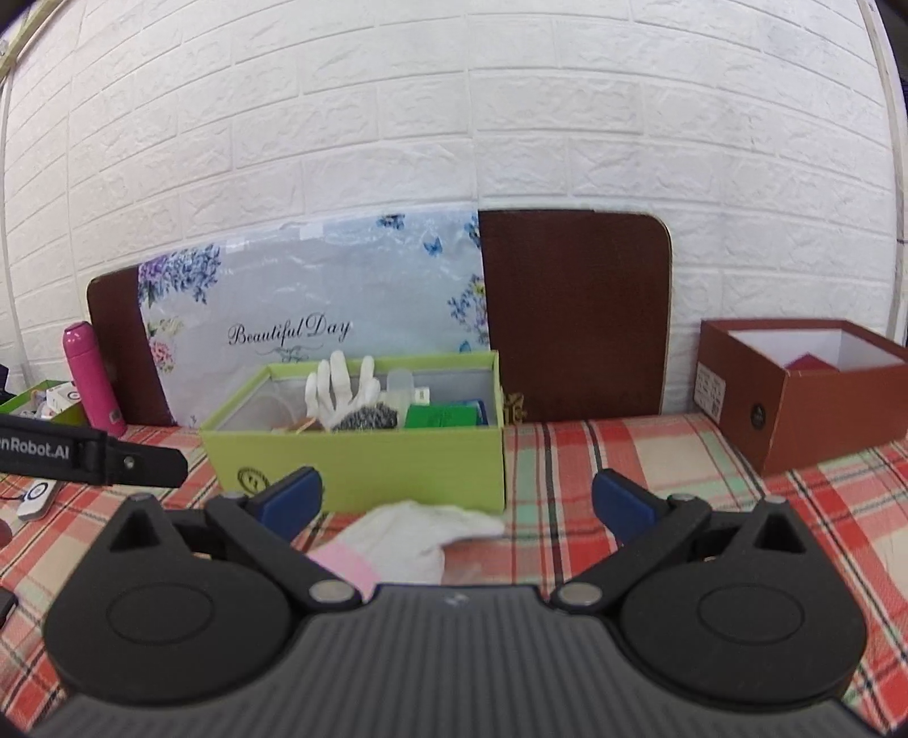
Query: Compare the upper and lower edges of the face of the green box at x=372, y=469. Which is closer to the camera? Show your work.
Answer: Normal (right, down, forward): (-0.07, 0.42, -0.91)
Result: upper
